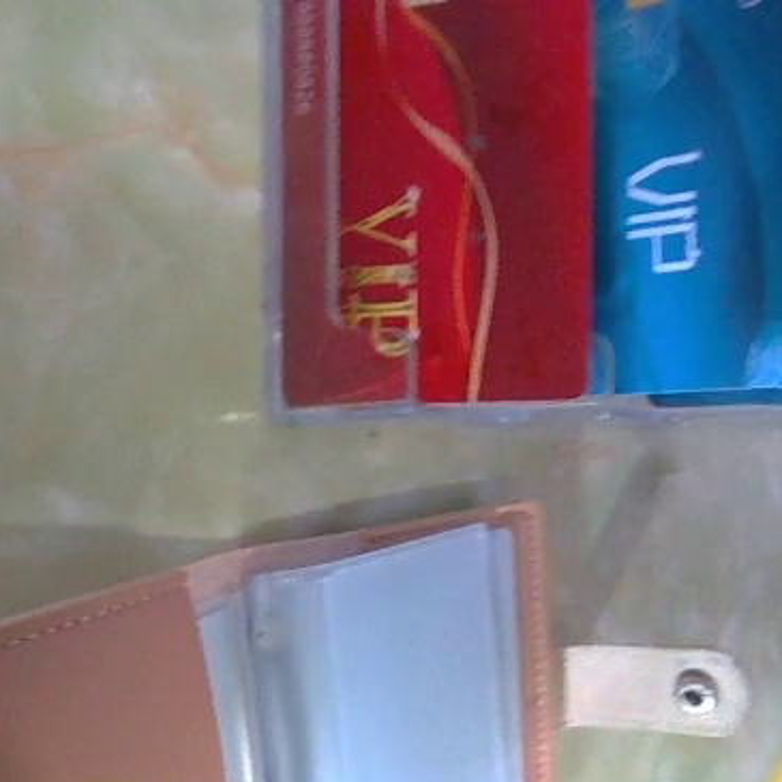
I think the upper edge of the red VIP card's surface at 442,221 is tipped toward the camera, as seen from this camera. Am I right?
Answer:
No
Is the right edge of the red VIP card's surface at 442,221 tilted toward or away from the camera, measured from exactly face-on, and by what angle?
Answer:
Toward by 10 degrees
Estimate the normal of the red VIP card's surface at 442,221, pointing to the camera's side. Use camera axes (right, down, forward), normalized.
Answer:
[-0.23, -0.09, -0.97]
